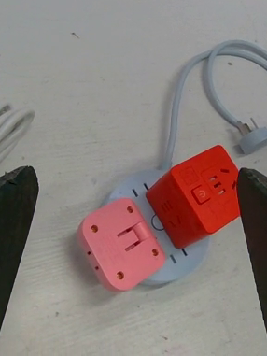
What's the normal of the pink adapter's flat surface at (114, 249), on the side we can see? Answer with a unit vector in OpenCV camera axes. x=0.40, y=-0.39, z=-0.83
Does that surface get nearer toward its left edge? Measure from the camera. Yes
